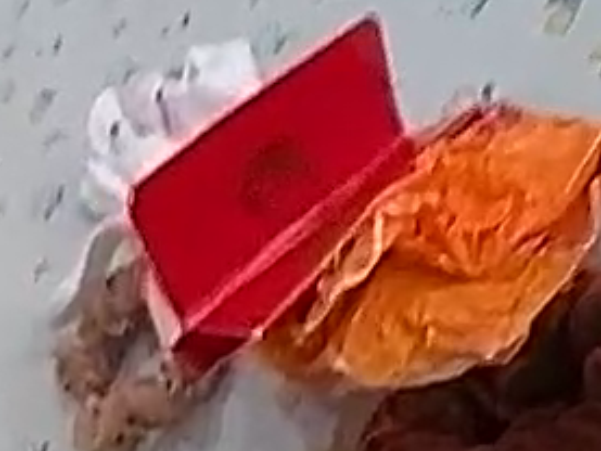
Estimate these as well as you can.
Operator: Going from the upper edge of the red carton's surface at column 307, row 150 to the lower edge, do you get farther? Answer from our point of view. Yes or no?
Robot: Yes.
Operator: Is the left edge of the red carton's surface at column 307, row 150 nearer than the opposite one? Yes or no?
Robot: Yes.
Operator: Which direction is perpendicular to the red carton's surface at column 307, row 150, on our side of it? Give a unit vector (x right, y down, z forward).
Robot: x=0.51, y=0.32, z=-0.80
